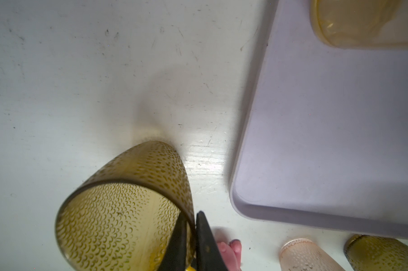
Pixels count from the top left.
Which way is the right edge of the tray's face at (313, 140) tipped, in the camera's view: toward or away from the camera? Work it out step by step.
Normal (right, down, forward): x=0.10, y=0.34, z=-0.93
Result: away
